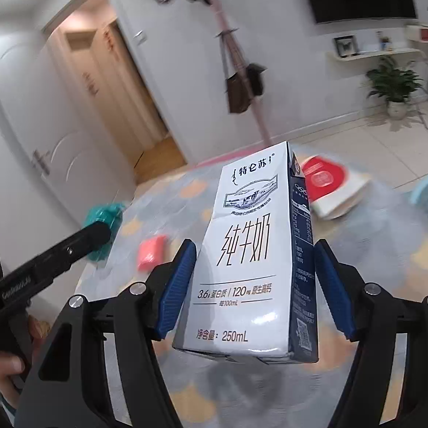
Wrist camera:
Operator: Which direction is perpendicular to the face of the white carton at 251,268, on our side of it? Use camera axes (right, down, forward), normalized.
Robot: x=-0.54, y=-0.62, z=-0.57
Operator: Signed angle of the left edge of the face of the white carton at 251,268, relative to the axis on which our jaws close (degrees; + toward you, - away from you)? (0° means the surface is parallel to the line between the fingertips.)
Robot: -26
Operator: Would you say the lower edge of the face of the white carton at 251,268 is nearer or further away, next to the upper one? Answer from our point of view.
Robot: Nearer
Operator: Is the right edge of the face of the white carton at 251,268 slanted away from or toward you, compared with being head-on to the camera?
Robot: Toward me
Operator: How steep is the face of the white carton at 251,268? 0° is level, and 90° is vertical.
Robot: 7 degrees
